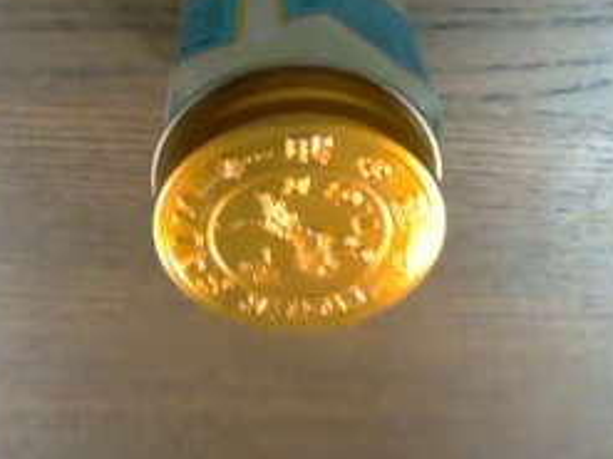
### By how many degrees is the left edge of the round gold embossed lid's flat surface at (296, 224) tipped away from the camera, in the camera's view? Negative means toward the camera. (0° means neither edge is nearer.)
-2

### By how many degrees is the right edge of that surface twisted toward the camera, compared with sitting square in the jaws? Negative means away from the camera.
-1

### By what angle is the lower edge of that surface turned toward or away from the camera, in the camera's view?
Away by 42°.

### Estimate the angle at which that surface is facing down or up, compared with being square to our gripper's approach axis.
Down by 2°.

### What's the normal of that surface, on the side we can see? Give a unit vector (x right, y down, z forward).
x=0.03, y=0.68, z=-0.73

